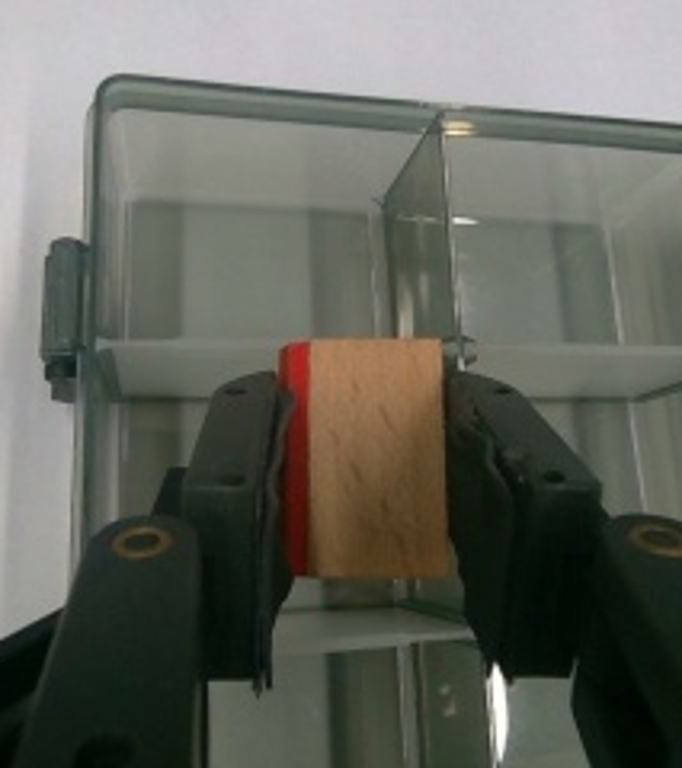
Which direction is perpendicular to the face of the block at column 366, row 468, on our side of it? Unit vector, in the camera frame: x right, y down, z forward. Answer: [0.05, -0.24, -0.97]
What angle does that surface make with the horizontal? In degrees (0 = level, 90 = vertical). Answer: 11°
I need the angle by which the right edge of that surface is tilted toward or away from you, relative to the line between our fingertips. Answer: toward me by 1°
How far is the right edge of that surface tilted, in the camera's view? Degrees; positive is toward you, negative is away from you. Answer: -5
